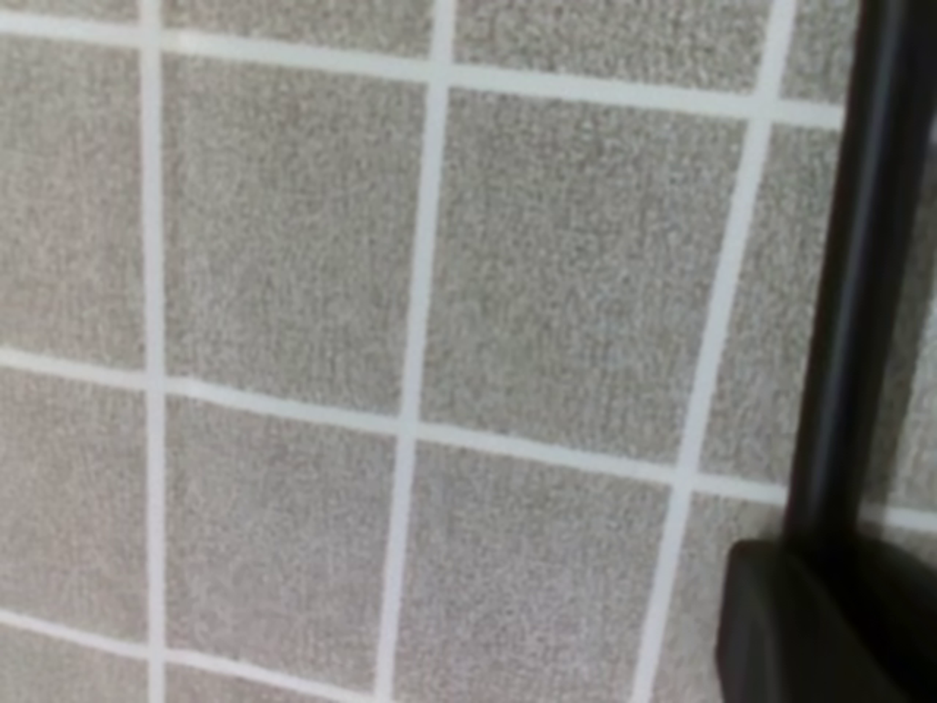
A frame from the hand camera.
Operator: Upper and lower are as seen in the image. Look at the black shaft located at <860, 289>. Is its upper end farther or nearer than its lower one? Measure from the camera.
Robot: Nearer
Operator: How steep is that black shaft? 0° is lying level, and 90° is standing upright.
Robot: 4 degrees
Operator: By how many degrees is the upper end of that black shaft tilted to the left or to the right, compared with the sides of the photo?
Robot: 9 degrees to the right
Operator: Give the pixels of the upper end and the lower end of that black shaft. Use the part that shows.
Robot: <904, 0> and <818, 556>
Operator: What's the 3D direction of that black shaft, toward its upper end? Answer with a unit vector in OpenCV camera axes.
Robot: x=0.03, y=-0.97, z=-0.26
